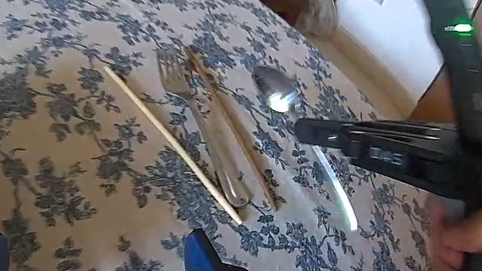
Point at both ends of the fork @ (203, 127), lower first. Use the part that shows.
(243, 206) and (159, 50)
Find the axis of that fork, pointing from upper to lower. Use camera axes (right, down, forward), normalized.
(0.45, 0.75, -0.48)
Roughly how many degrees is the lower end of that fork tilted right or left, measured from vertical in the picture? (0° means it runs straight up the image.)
Right by 28°.
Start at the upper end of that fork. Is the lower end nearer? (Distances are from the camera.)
Yep.
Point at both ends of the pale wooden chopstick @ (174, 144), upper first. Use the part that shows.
(105, 66) and (241, 224)
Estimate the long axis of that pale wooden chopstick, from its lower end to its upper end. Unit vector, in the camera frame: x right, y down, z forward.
(-0.67, -0.69, 0.28)
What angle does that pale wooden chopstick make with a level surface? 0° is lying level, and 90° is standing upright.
1°.
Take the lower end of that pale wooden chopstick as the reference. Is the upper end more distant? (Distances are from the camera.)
Yep.
